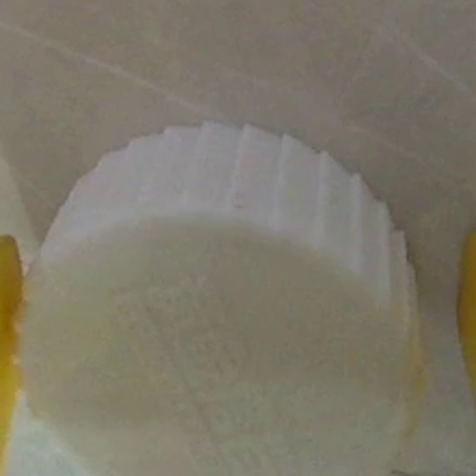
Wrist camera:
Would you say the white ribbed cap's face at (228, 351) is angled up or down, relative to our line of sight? Down
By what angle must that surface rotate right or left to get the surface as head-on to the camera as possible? Turn it 8° right
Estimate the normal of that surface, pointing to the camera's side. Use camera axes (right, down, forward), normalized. [-0.10, 0.56, -0.82]
